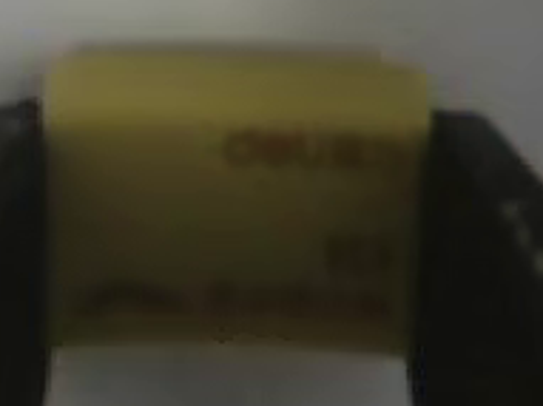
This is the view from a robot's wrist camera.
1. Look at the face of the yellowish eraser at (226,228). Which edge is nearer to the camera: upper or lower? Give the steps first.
Normal (right, down, forward): (0.05, 0.34, -0.94)
Result: Upper.
